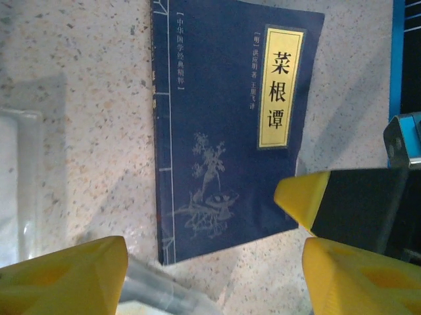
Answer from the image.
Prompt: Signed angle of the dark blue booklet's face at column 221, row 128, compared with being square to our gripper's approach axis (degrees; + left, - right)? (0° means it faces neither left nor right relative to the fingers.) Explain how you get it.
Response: Normal (right, down, forward): (0.50, 0.11, -0.86)
Fingers: (0.02, -0.46, 0.89)
Result: -33

